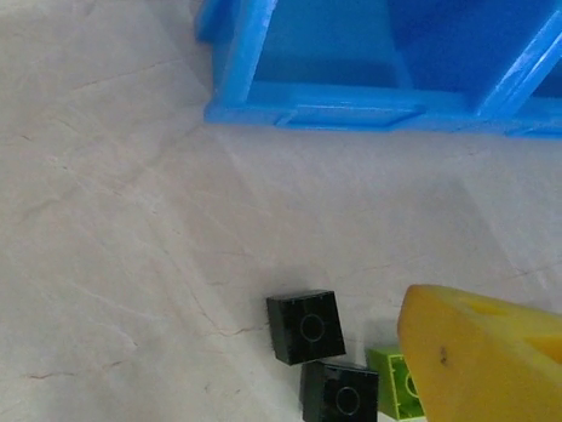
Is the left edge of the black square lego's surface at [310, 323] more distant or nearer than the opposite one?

Nearer.

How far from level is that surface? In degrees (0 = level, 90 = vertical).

3°.

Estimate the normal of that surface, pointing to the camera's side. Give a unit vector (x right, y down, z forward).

[0.35, -0.11, -0.93]

